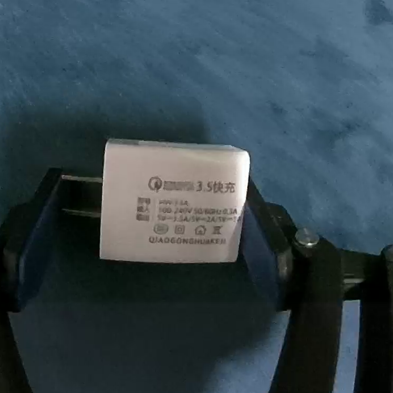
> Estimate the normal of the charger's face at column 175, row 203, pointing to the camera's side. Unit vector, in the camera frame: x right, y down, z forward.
[0.16, 0.09, -0.98]
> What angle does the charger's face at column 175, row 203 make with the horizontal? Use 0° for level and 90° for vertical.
8°
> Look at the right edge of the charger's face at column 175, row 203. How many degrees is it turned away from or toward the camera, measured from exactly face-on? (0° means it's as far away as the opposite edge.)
away by 5°
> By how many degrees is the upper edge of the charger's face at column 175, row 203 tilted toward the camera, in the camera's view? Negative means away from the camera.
7
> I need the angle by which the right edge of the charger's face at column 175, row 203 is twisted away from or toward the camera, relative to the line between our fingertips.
0°
